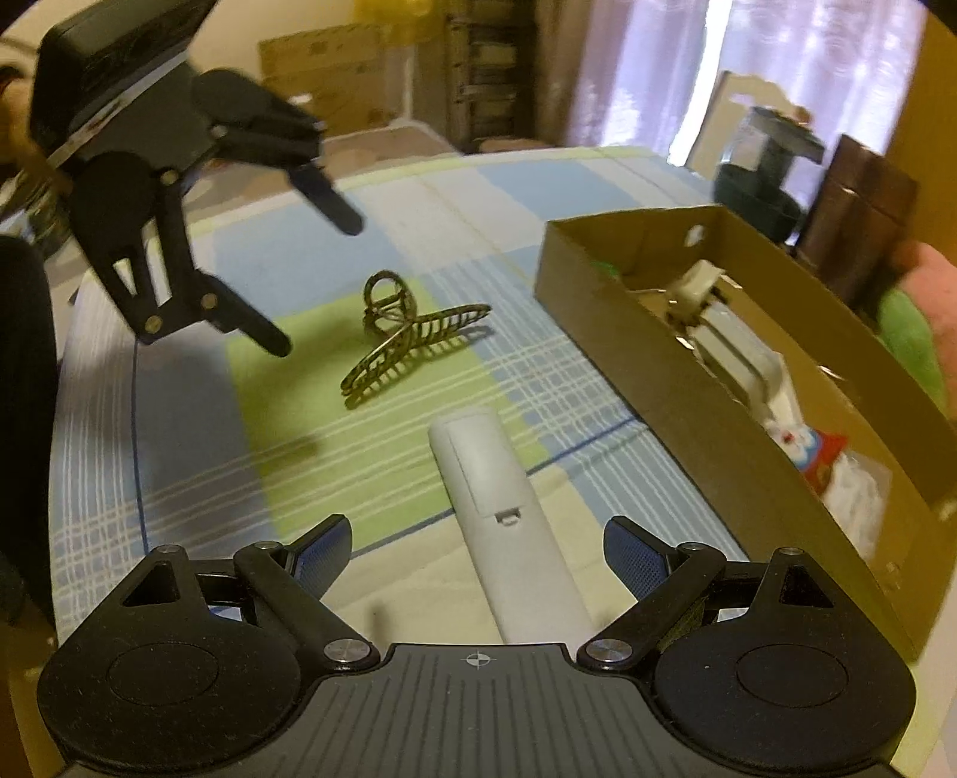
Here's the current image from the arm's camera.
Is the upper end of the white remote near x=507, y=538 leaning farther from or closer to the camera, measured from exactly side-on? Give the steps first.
Ends: upper x=450, y=413; lower x=564, y=662
Axis, lower to upper (right, down, forward): (-0.39, -0.78, 0.50)
Result: Farther.
